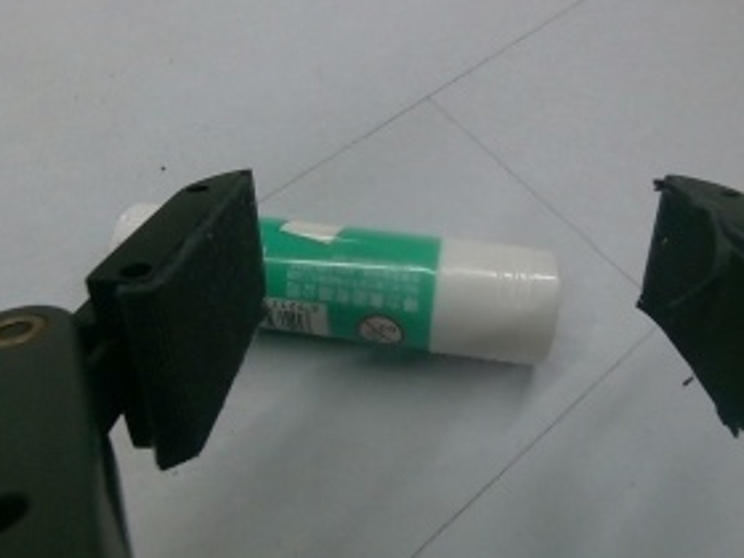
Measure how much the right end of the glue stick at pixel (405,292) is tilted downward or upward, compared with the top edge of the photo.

7 degrees downward

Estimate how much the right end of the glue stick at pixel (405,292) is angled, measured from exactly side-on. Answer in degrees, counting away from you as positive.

-1

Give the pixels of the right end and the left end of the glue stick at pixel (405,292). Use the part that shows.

(557,311) and (252,272)

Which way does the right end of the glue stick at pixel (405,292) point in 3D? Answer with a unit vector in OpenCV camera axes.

[0.99, 0.13, -0.08]

